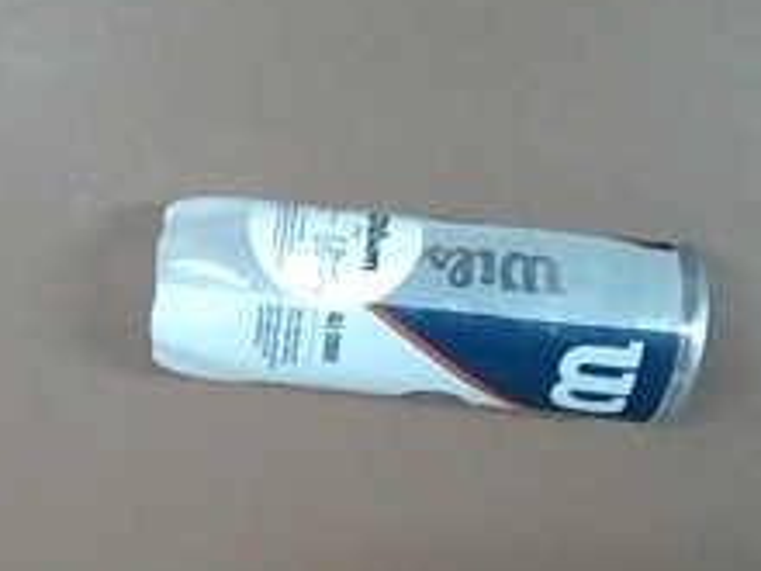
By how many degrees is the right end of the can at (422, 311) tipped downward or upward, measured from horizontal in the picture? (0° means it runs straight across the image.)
7 deg down
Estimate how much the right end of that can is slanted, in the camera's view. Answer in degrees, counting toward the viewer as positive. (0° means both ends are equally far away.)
-8
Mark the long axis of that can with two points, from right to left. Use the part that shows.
(705, 347) and (157, 277)
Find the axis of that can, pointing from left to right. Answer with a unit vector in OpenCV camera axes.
[0.99, 0.13, 0.10]
